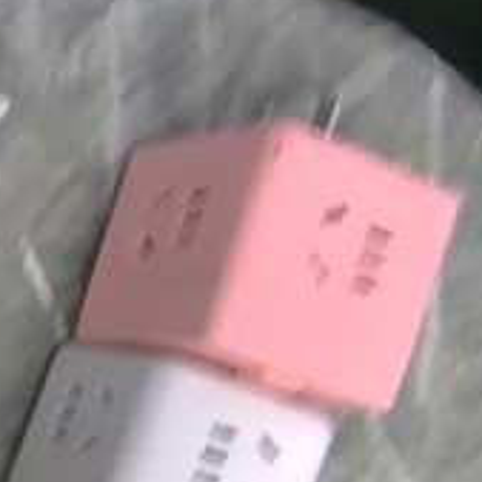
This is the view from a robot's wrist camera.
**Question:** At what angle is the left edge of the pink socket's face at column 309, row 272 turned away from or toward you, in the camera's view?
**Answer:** Toward by 39°.

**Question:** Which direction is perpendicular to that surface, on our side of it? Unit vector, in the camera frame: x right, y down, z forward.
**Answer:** x=0.59, y=0.00, z=-0.80

